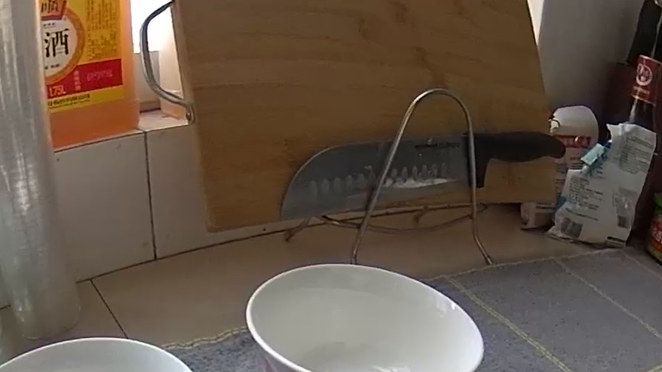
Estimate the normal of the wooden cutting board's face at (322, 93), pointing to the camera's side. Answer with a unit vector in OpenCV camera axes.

x=0.54, y=-0.10, z=-0.83

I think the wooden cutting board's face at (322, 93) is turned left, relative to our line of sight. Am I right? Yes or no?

No

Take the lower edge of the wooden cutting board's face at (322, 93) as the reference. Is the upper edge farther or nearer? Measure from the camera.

Farther

